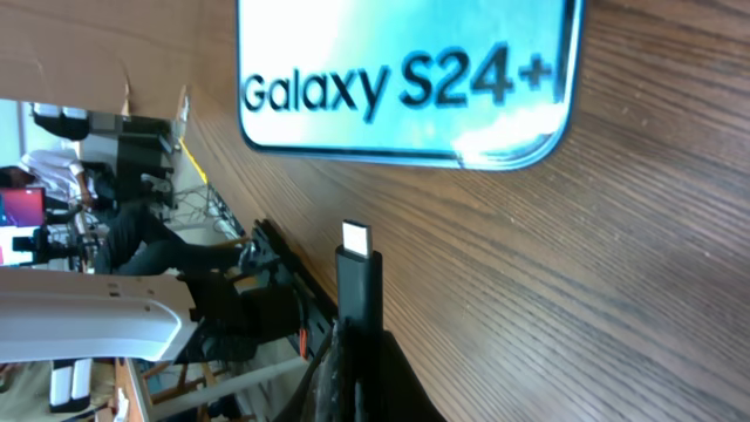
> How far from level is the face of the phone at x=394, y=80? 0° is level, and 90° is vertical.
12 degrees
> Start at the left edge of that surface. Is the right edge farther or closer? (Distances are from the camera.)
Closer
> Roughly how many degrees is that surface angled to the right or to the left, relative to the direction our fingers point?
37 degrees left
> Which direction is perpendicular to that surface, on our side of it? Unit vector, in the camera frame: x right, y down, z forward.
x=-0.59, y=0.14, z=-0.80
